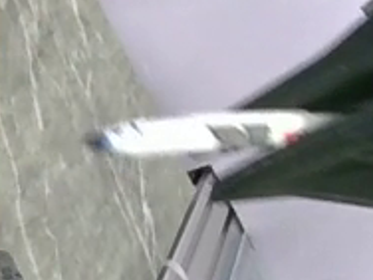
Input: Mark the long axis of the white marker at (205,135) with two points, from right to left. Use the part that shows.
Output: (332,124) and (86,144)
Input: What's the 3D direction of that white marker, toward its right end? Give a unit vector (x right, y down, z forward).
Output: (0.70, -0.06, 0.71)
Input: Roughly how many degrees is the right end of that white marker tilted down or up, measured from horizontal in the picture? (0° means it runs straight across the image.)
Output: 5 deg up
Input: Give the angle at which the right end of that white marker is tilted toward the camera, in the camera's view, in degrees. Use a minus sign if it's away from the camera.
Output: -48
